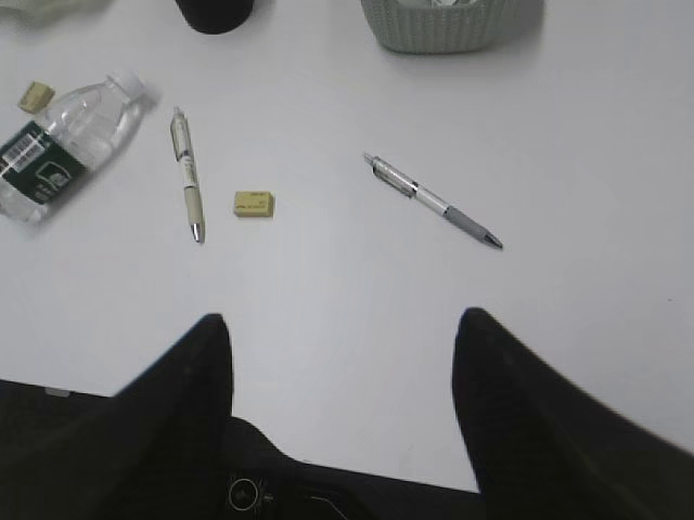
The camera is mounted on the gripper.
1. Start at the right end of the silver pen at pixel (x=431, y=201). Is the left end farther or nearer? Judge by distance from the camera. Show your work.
Ends: left (x=362, y=156); right (x=502, y=247)
Axis, right to left (right, down, forward): [-0.77, -0.57, 0.29]
Result: farther
